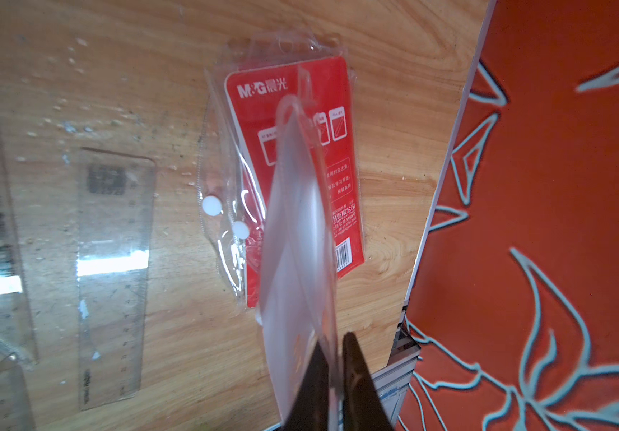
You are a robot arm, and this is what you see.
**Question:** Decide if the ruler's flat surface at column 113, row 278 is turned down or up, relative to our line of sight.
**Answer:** Down

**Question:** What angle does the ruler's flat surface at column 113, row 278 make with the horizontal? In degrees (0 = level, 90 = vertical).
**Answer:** 0°

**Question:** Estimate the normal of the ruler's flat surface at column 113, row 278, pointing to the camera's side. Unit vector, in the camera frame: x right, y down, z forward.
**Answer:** (0.41, 0.37, -0.83)

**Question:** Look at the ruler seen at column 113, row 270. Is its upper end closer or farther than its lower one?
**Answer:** Closer

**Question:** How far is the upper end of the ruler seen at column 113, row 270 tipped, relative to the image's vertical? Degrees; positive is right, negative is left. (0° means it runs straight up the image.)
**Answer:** 1

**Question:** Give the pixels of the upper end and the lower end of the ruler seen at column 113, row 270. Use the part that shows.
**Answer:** column 115, row 152 and column 110, row 404

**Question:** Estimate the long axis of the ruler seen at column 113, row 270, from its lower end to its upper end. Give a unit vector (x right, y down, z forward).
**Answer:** (0.22, -0.93, -0.31)

